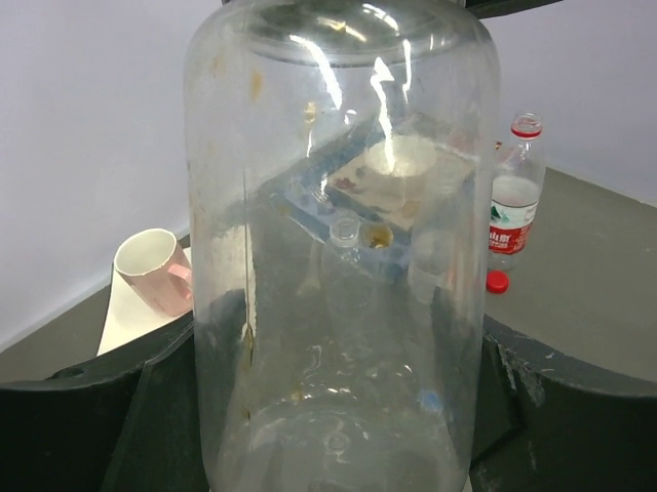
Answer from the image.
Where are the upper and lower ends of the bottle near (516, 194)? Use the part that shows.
(531, 112) and (501, 271)
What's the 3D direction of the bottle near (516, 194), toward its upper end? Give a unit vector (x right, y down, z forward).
(-0.10, -0.81, -0.58)
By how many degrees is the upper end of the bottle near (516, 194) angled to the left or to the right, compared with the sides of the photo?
right by 11 degrees
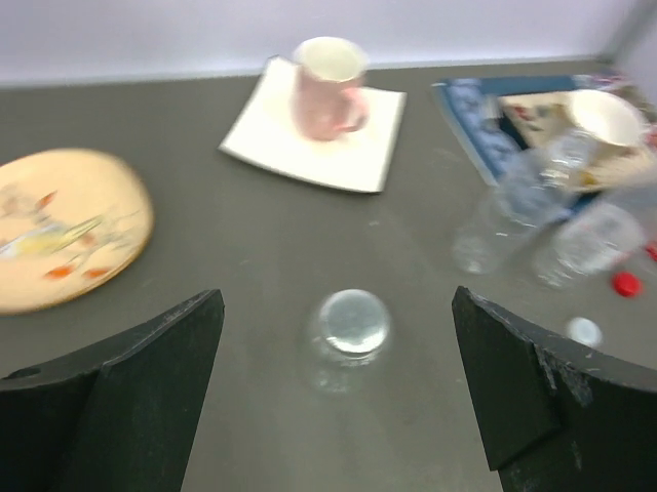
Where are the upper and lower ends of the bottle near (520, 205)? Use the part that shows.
(588, 134) and (461, 268)
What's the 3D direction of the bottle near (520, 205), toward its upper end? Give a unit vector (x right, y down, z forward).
(0.18, -0.52, -0.83)
